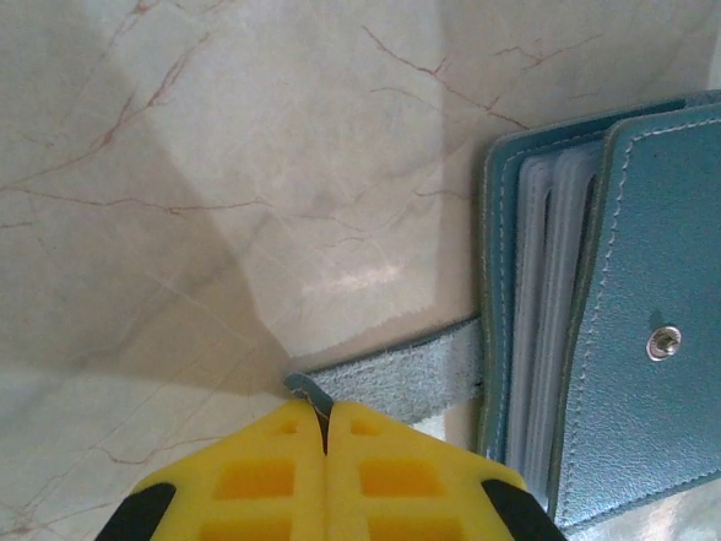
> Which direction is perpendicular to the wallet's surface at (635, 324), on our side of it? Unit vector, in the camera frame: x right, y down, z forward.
(0.39, 0.39, -0.84)
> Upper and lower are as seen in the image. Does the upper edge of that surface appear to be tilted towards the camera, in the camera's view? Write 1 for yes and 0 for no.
1
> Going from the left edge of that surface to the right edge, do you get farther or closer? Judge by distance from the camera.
farther
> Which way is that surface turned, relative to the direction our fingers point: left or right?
right
